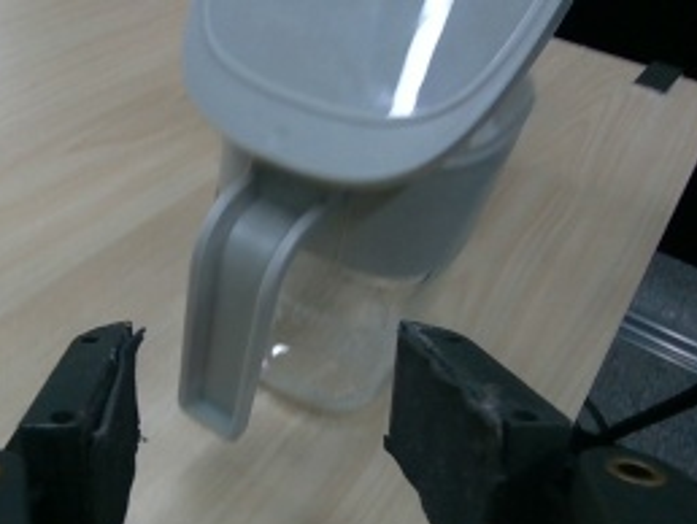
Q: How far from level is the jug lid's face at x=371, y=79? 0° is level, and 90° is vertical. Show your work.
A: Normal (right, down, forward): x=-0.05, y=-0.33, z=-0.94
Up: x=0.22, y=-0.73, z=-0.65
Result: 33°
